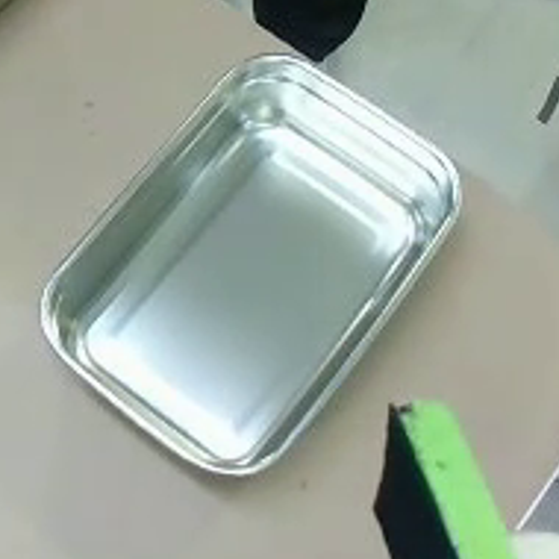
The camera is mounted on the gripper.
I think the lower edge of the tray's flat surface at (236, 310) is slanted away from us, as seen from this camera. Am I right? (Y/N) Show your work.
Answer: Normal (right, down, forward): (0.10, -0.33, -0.94)
Result: N
